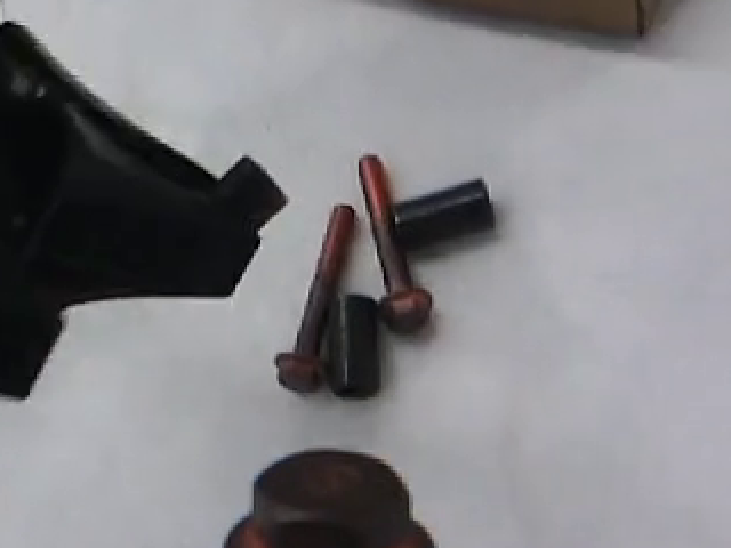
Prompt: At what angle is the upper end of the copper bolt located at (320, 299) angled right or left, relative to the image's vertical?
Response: 16 deg right

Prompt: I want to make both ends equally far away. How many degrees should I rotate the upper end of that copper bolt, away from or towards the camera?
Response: turn it 26 deg towards the camera

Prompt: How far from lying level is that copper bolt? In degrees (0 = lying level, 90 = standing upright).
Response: 7 deg

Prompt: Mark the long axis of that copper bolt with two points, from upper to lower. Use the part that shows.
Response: (347, 206) and (294, 391)

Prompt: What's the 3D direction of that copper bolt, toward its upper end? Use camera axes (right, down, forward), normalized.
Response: [0.24, -0.86, 0.46]

